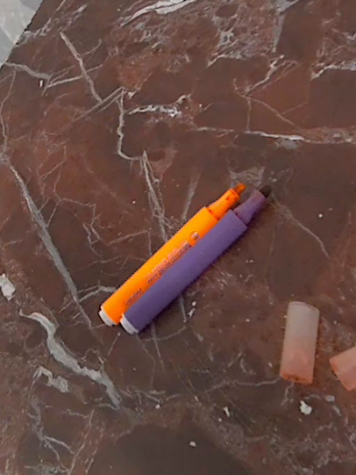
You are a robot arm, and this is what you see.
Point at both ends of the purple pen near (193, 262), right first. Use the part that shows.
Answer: (265, 194) and (124, 328)
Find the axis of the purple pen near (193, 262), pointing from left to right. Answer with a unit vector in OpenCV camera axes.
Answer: (0.73, -0.68, -0.10)
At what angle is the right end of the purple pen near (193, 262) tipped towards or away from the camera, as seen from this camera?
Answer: 6 deg towards the camera
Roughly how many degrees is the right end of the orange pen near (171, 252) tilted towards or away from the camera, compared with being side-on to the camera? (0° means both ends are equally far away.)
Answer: 7 deg towards the camera
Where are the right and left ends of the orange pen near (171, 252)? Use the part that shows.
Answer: (242, 184) and (101, 318)
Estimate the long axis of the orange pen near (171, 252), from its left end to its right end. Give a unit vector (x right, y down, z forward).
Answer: (0.73, -0.67, -0.10)
